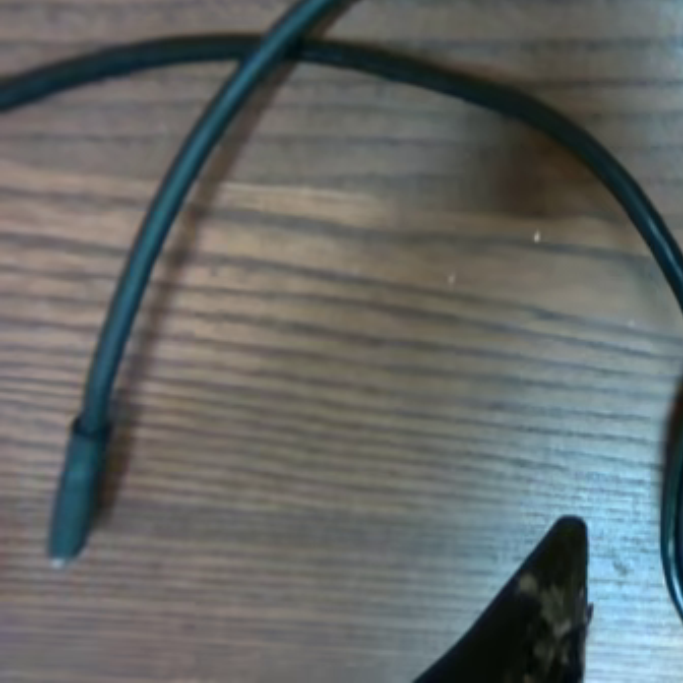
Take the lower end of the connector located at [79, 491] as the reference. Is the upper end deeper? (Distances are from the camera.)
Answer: no
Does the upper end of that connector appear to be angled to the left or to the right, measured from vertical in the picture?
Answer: to the right
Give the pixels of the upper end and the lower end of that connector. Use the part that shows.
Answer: [94, 420] and [62, 566]
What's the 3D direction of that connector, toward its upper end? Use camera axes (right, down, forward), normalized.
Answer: (0.26, -0.81, -0.52)
